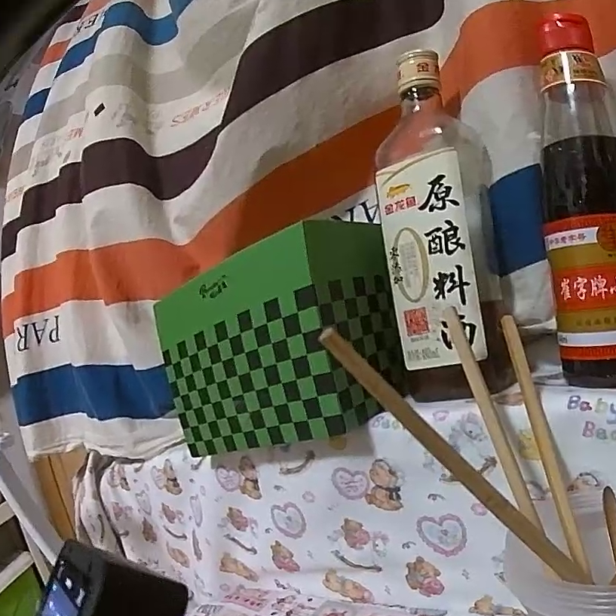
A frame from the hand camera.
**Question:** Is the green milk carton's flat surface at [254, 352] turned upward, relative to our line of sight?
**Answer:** No.

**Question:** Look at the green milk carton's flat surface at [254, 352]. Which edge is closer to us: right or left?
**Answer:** Right.

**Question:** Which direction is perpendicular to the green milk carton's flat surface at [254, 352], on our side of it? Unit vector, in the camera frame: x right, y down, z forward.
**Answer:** x=-0.62, y=0.12, z=-0.77

